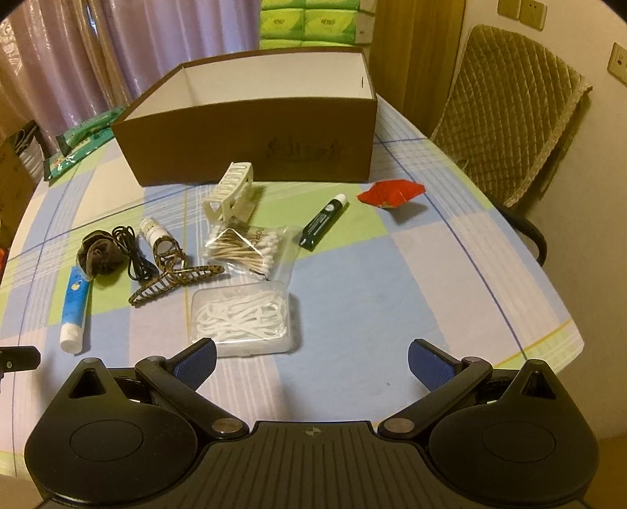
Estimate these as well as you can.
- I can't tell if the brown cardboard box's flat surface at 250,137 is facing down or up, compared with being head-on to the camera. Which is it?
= Down
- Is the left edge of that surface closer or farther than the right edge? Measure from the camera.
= Farther
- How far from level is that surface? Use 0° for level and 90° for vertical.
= 87 degrees
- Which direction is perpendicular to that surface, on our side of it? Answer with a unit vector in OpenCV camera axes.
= (-0.08, 0.82, -0.56)
